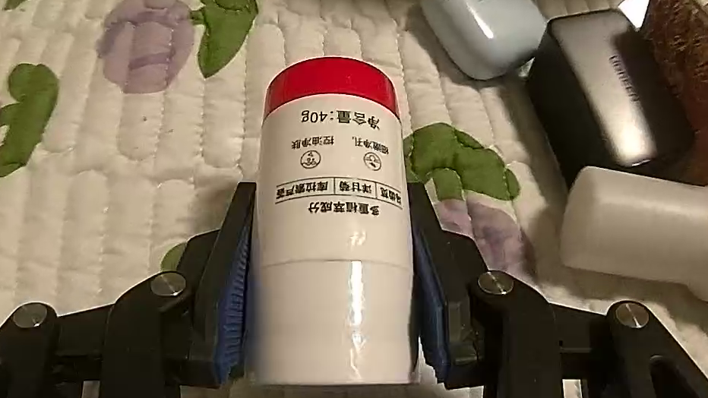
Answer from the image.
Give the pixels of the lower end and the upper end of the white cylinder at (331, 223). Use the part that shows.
(326, 387) and (336, 57)
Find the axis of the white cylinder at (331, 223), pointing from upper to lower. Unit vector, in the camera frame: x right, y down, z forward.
[0.00, 0.91, -0.42]
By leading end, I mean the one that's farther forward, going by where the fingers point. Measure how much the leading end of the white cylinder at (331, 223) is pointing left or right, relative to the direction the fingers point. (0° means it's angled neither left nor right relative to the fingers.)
2 degrees right
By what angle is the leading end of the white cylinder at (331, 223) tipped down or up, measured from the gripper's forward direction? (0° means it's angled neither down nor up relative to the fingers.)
35 degrees up
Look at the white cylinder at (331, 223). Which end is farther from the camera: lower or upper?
upper
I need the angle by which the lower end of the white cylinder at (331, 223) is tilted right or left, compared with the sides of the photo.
2 degrees left
